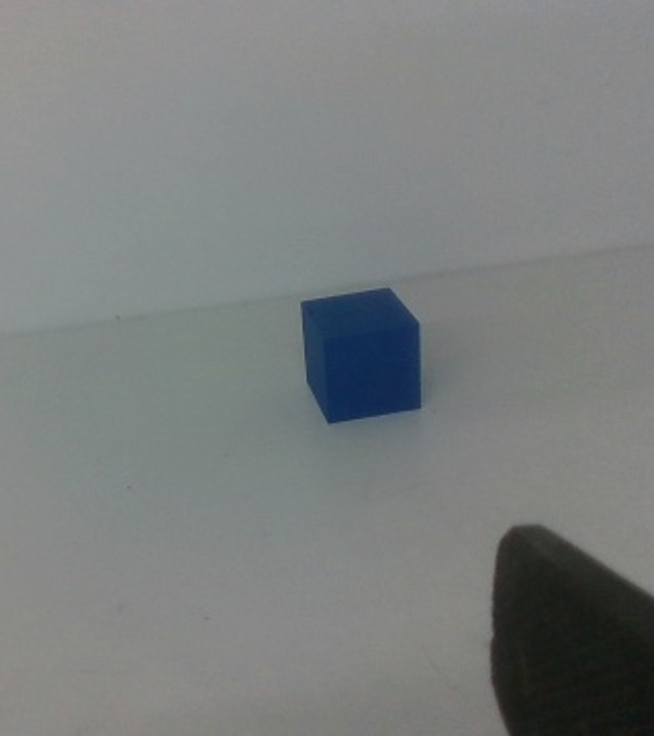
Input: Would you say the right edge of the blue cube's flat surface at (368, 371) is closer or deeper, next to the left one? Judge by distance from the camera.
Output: Deeper.
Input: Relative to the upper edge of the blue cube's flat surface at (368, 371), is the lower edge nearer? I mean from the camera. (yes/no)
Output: No.
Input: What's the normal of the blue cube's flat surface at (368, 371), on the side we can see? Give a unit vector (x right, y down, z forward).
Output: (0.20, 0.51, -0.84)
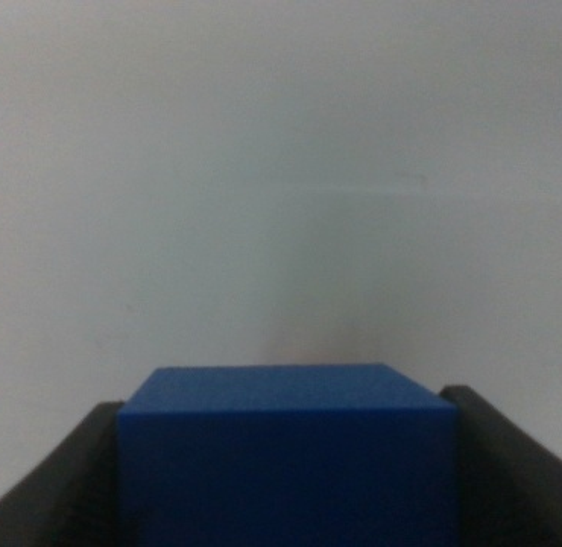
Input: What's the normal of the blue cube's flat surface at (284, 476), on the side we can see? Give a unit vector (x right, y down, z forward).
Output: (0.10, -0.08, -0.99)
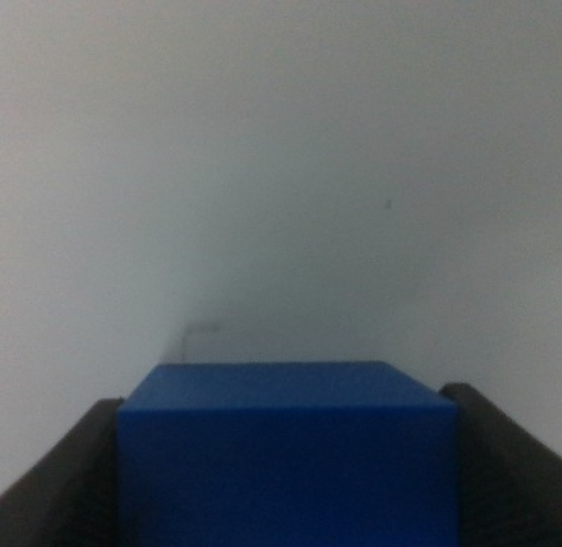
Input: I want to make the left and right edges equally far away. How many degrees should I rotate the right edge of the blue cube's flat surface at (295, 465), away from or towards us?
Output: Turn it towards us by 6°.
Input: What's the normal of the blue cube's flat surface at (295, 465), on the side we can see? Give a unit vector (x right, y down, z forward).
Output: (0.09, 0.03, -1.00)
